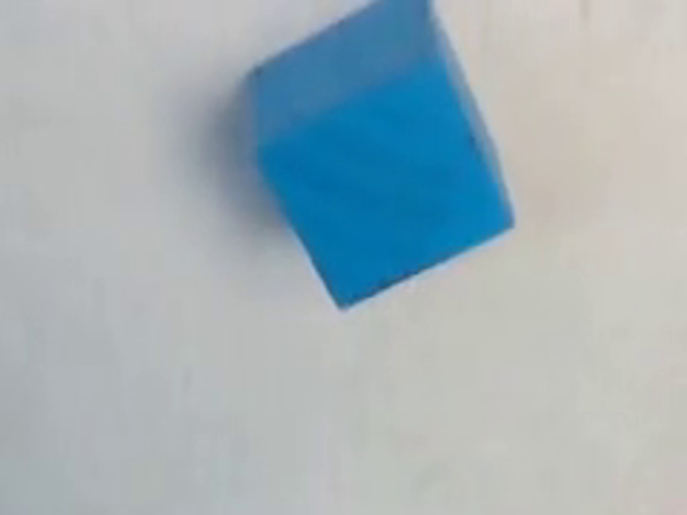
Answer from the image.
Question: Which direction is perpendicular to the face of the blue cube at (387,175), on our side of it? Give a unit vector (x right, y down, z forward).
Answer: (0.00, 0.44, -0.90)

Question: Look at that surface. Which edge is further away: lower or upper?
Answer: the lower edge

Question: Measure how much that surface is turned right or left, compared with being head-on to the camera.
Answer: right by 2°

